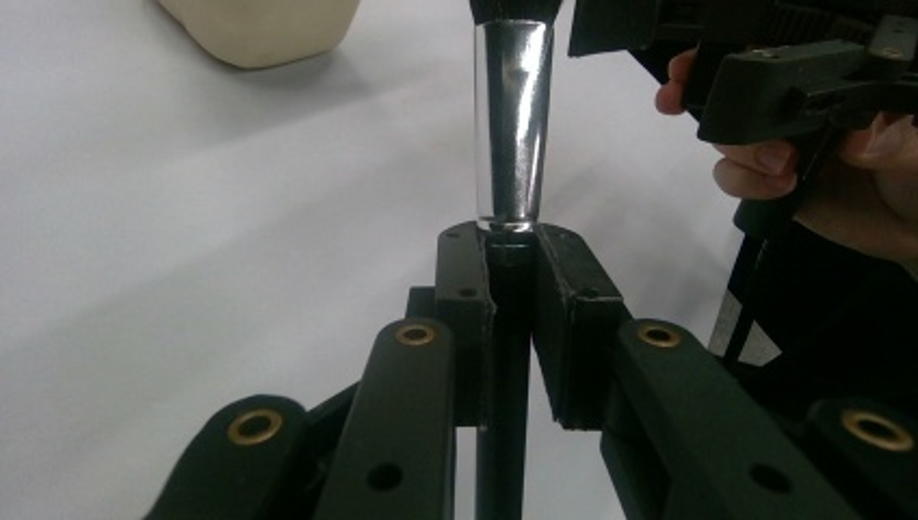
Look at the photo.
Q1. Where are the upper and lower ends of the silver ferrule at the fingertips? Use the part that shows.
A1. <514, 20> and <510, 231>

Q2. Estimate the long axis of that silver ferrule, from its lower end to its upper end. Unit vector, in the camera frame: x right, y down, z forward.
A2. [-0.02, -0.95, -0.31]

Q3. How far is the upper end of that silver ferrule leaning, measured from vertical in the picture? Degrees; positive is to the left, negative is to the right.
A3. -1

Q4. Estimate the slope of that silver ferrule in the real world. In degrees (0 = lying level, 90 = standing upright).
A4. 42 degrees.

